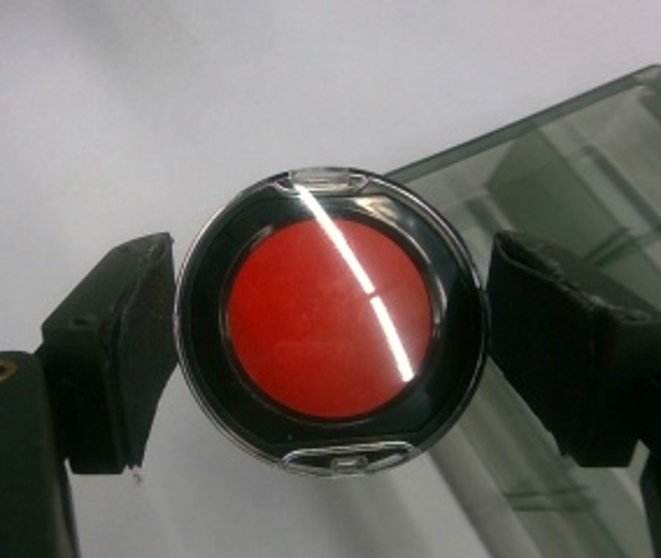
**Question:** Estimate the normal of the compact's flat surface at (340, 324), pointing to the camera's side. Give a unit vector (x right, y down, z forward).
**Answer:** [0.06, -0.19, -0.98]

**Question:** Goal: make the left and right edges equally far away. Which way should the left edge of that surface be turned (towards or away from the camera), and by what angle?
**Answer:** Turn it away from the camera by 5°

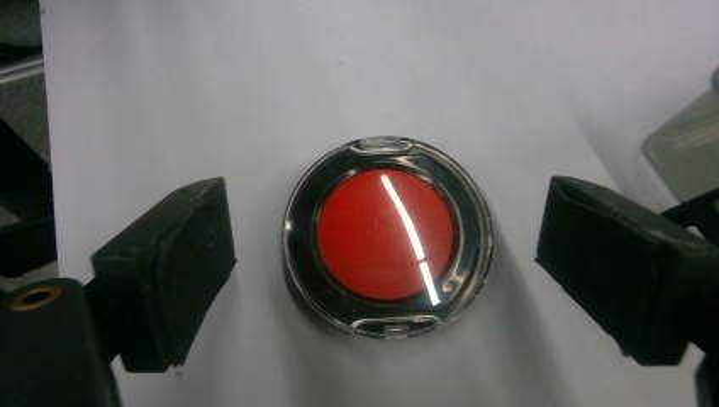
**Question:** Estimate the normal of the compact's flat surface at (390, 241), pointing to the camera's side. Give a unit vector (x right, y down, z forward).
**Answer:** [0.00, -0.33, -0.94]

